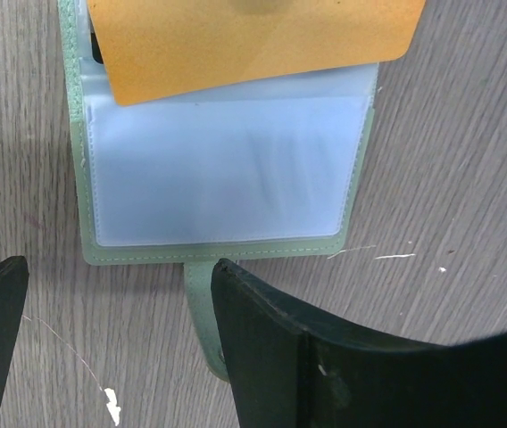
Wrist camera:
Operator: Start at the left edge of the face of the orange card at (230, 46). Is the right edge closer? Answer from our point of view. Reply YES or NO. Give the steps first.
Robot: Normal (right, down, forward): [0.28, 0.60, -0.74]
Result: NO
